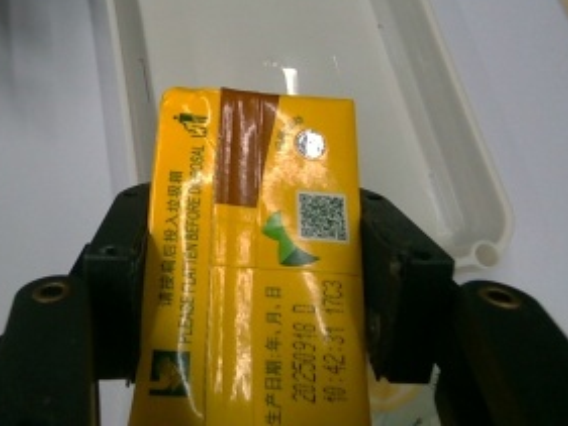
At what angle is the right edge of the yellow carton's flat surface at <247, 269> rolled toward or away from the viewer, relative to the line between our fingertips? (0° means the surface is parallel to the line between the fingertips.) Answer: 0°
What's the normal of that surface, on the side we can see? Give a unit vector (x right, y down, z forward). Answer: [0.18, -0.25, -0.95]
